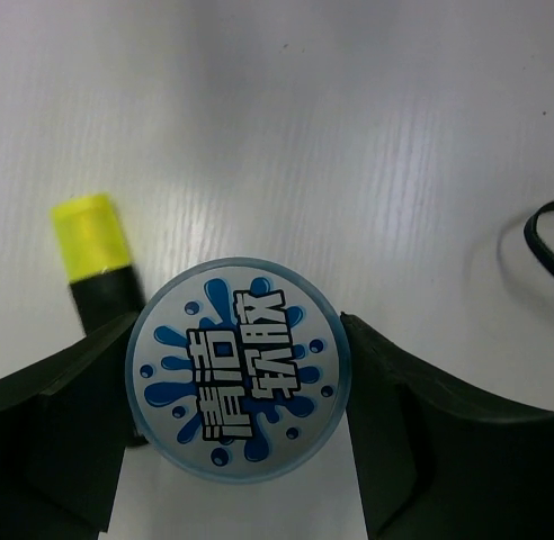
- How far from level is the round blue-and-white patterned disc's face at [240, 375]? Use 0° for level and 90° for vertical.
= 5°.
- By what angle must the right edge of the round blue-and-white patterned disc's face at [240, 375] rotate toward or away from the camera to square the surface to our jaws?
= 0°.
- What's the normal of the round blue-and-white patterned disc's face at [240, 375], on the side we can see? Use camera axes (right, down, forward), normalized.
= [0.05, -0.08, -1.00]
